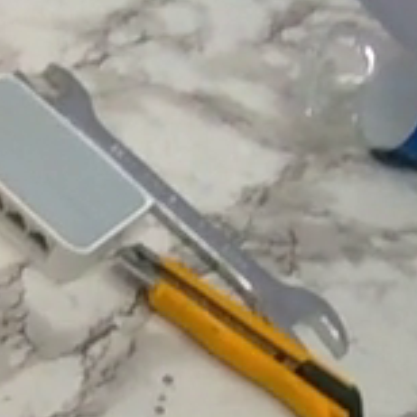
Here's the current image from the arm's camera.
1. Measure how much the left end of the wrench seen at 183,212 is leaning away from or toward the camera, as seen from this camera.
10 degrees away from the camera.
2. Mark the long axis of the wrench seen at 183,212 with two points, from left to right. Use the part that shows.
27,65 and 338,359
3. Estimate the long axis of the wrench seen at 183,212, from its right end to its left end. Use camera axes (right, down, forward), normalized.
x=-0.72, y=-0.68, z=0.16
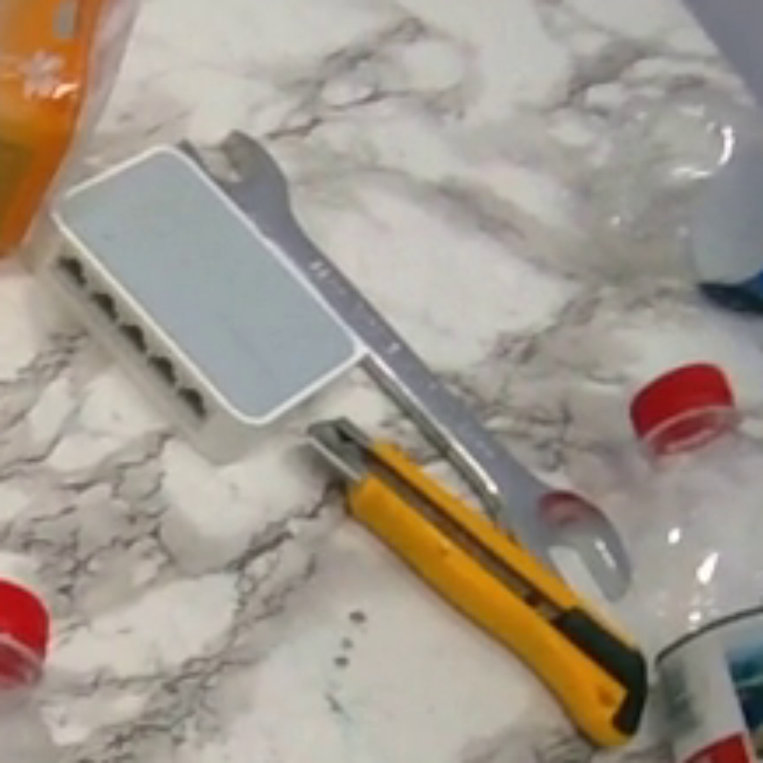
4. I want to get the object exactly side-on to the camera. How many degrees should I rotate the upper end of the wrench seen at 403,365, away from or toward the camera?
Turn it 9 degrees toward the camera.
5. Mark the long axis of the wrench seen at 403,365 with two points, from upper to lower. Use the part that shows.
196,131 and 609,601
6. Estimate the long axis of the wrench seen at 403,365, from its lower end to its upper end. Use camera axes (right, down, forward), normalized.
x=-0.65, y=-0.75, z=0.15
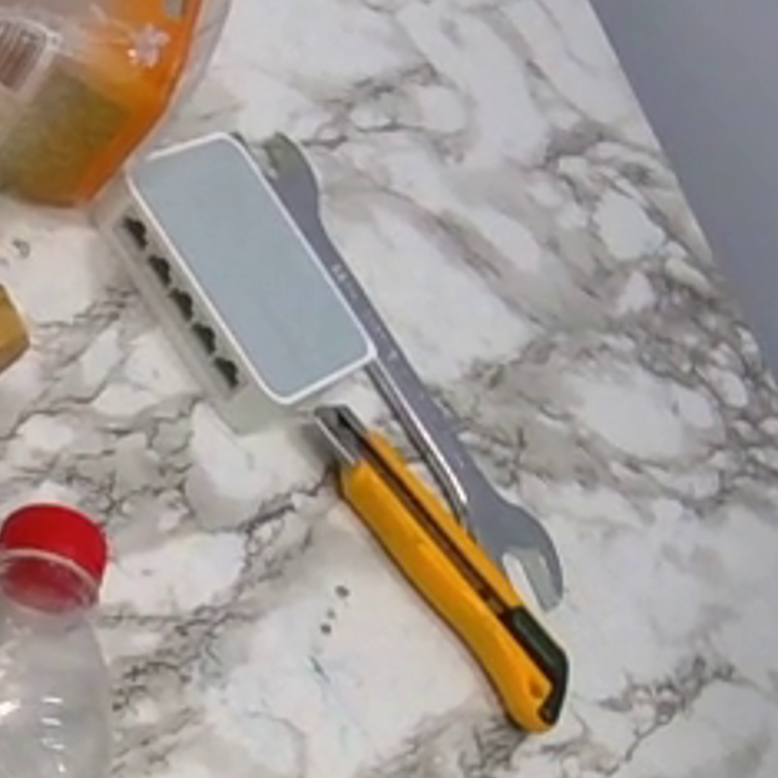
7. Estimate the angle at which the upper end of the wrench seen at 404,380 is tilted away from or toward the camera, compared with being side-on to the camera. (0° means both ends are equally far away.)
4 degrees away from the camera.
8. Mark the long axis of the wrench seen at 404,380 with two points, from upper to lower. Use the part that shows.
260,148 and 545,610
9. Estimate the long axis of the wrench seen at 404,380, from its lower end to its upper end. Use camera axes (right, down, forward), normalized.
x=-0.53, y=-0.85, z=0.06
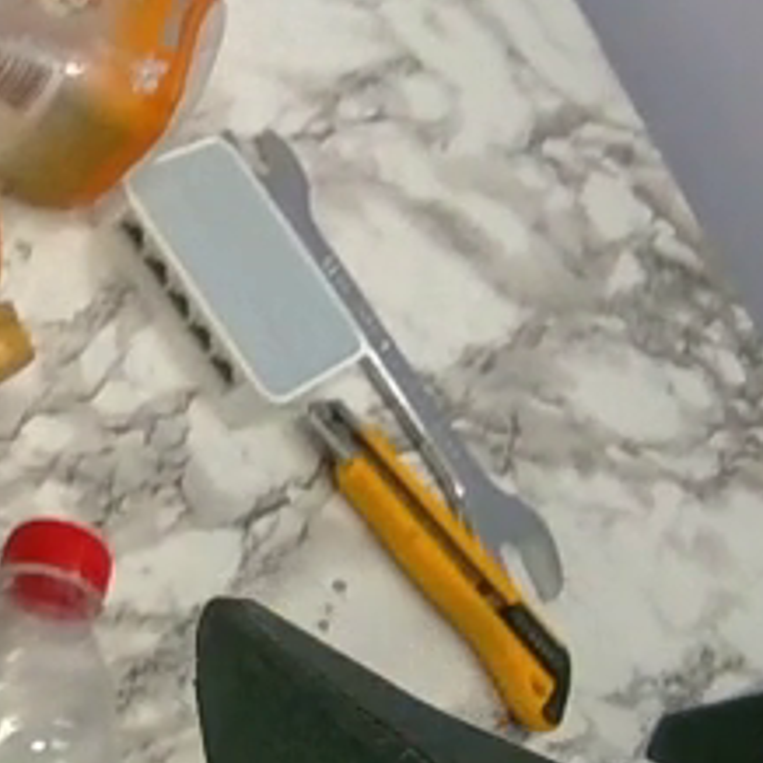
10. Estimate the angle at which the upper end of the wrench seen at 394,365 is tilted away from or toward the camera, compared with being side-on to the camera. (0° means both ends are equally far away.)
1 degree away from the camera.
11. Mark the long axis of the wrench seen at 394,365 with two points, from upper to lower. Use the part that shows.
250,141 and 544,602
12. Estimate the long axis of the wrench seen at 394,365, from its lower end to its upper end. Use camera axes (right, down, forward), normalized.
x=-0.52, y=-0.86, z=0.01
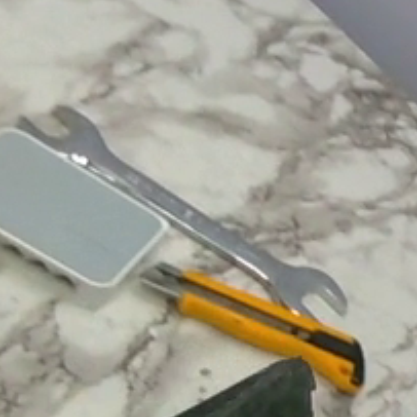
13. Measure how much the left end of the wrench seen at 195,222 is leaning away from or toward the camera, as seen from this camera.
6 degrees away from the camera.
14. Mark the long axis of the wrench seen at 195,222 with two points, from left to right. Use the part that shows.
27,110 and 339,317
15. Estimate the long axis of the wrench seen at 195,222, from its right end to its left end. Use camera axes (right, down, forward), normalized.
x=-0.81, y=-0.58, z=0.11
